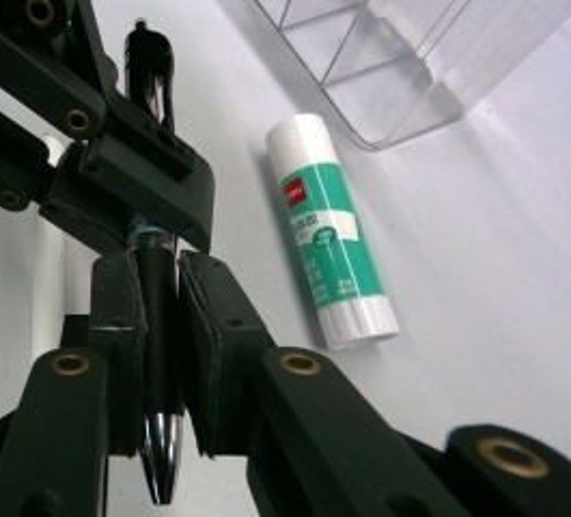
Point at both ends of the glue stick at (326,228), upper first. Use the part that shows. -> (287,119) and (366,342)
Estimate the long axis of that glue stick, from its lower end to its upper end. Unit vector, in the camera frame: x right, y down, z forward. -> (-0.27, -0.92, 0.30)
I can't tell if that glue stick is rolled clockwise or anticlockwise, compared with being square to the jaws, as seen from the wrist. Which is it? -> Anticlockwise
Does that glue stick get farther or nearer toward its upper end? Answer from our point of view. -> Farther
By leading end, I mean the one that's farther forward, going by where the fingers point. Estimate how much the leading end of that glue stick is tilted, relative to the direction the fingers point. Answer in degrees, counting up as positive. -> 50
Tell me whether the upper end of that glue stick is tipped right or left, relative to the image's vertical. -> Left
